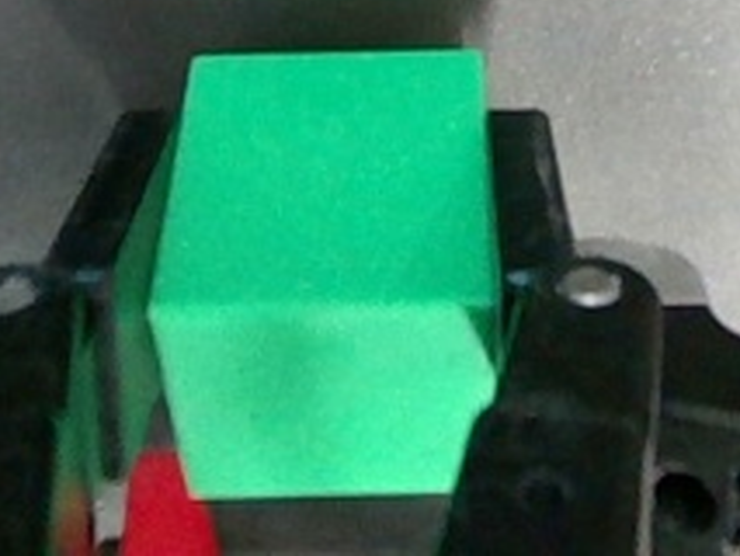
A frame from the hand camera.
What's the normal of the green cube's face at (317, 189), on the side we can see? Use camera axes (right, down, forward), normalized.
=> x=0.01, y=-0.56, z=-0.83
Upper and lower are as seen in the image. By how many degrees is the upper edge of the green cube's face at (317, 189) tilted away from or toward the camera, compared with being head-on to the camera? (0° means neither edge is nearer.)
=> Away from the camera by 37°.
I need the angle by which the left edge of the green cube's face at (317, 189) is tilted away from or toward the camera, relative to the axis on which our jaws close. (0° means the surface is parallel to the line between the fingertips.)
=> Toward the camera by 3°.
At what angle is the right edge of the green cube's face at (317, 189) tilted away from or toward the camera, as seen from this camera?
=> Toward the camera by 1°.
